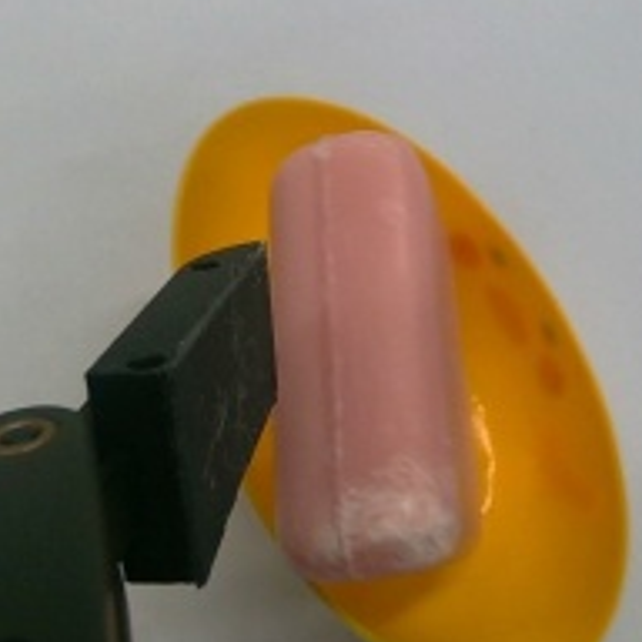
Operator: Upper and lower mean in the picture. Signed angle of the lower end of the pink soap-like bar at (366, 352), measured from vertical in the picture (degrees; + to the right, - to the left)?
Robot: 3
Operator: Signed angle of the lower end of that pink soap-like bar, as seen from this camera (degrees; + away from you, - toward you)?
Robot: -21
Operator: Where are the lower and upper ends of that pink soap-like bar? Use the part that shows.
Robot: (378, 579) and (355, 132)
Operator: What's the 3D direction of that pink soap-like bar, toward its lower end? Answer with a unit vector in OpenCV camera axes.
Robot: [0.03, 0.93, -0.37]
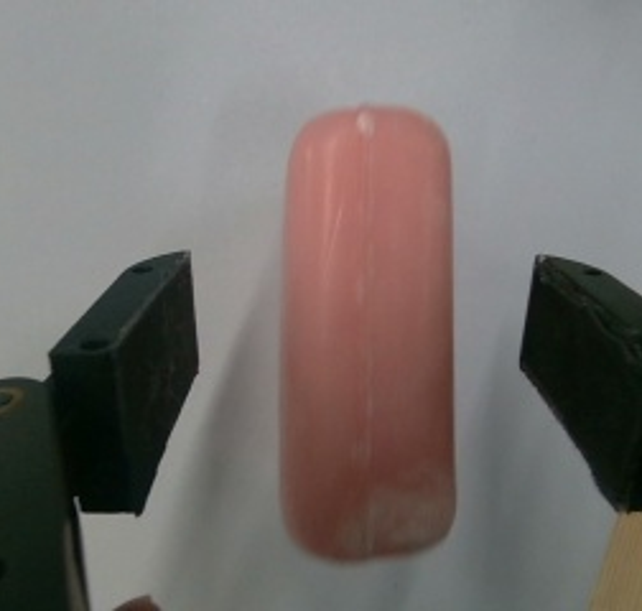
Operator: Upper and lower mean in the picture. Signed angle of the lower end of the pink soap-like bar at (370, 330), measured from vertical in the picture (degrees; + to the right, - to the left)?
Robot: -2
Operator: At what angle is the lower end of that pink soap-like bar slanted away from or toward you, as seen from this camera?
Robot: 4° toward me
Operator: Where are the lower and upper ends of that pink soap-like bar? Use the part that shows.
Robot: (362, 561) and (376, 107)
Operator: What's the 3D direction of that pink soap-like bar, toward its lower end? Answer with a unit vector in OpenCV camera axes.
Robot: [-0.04, 0.99, -0.10]
